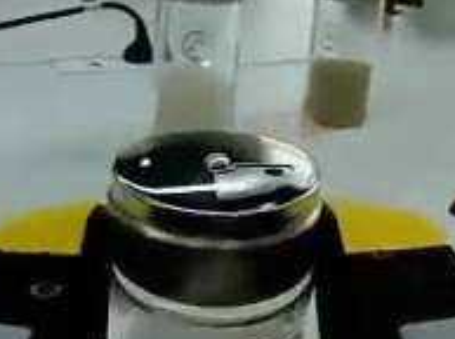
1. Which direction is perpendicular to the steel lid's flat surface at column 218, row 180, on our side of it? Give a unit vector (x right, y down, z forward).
[0.03, -0.87, -0.49]
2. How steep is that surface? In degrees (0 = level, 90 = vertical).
4°
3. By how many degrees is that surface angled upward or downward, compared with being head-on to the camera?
Up by 59°
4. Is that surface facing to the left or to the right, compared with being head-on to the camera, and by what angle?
Right by 3°
